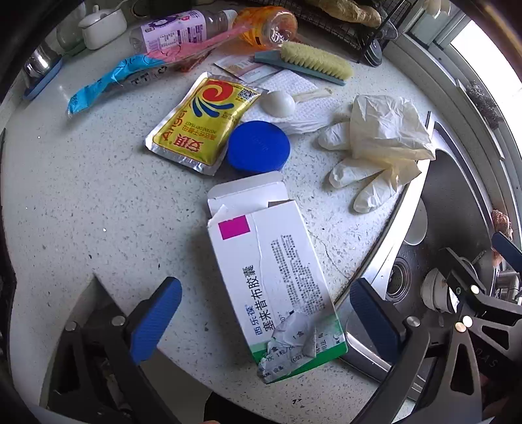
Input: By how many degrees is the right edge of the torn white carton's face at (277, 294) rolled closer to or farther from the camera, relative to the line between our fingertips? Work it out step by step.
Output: Normal (right, down, forward): (0.07, -0.28, -0.96)
Line between the fingertips: (1.00, 0.01, 0.00)
Result: Farther by 4°
